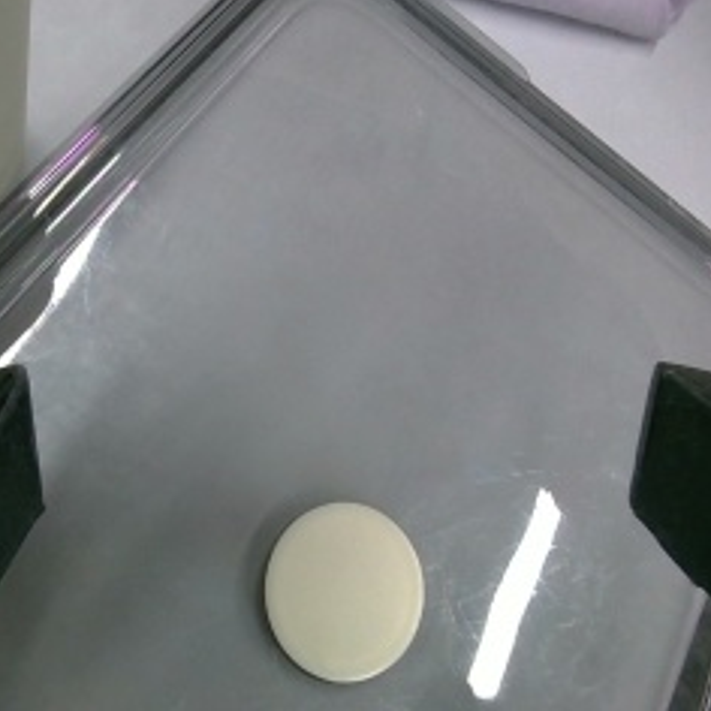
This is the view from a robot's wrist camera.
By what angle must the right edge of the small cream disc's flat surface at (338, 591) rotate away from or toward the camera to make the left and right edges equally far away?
turn it toward the camera by 23 degrees

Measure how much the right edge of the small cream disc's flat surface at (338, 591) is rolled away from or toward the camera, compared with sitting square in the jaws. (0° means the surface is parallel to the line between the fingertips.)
away by 18 degrees

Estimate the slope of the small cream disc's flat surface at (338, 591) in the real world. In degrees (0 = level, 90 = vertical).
1 degree

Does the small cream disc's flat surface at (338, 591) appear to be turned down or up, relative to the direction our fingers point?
up

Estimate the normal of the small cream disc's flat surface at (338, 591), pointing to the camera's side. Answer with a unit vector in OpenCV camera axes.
(0.42, -0.26, -0.87)

